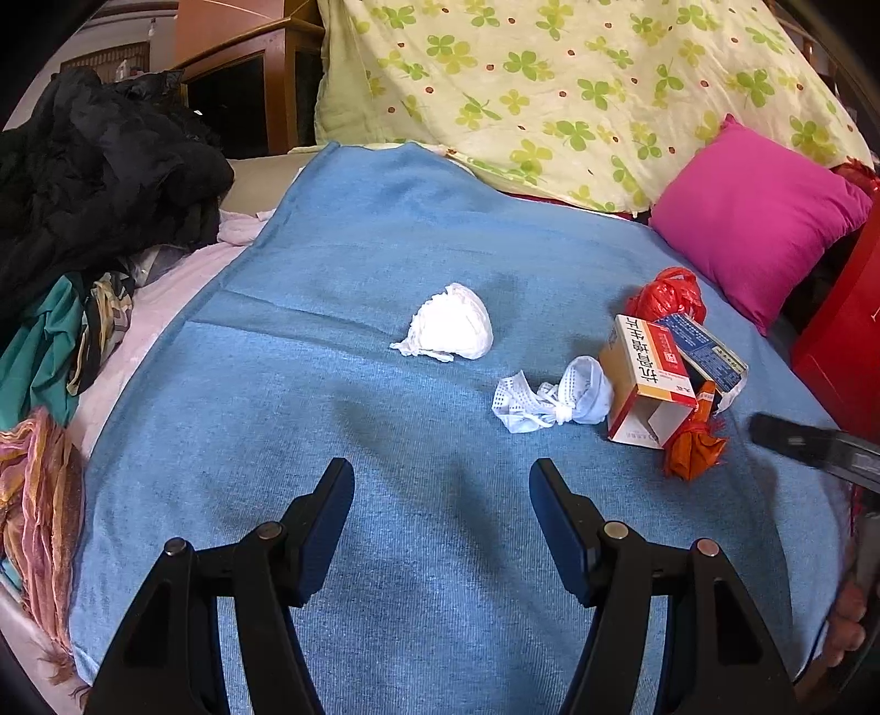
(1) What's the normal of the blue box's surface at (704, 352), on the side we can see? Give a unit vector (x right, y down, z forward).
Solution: [-0.12, -0.77, -0.62]
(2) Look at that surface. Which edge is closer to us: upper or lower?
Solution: The lower edge.
